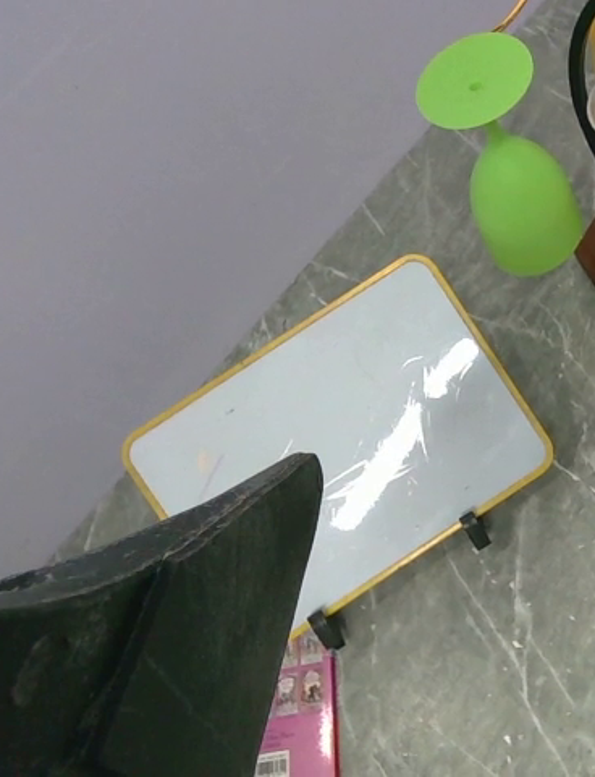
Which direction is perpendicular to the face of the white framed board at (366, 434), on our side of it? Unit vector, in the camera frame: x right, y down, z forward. [-0.24, 0.01, -0.97]
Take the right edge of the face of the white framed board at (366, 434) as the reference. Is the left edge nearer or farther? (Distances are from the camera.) Farther
